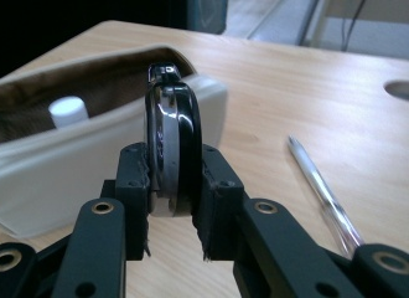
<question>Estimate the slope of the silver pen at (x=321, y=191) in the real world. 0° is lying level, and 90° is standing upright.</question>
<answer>5 deg</answer>
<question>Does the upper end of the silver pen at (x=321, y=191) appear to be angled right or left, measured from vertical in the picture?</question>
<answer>left</answer>
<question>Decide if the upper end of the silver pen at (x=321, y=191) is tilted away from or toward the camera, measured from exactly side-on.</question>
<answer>away</answer>
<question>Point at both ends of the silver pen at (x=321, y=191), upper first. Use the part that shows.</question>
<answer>(x=289, y=136) and (x=358, y=255)</answer>
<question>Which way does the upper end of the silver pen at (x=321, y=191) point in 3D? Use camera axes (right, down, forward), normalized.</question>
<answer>[-0.21, -0.75, 0.62]</answer>
